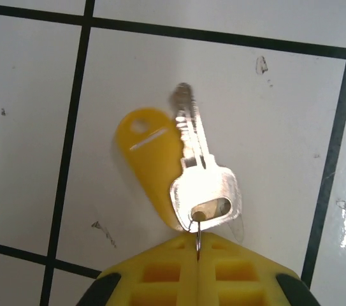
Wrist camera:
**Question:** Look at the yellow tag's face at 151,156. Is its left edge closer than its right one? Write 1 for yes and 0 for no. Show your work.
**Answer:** Normal (right, down, forward): (-0.22, 0.01, -0.98)
Result: 0

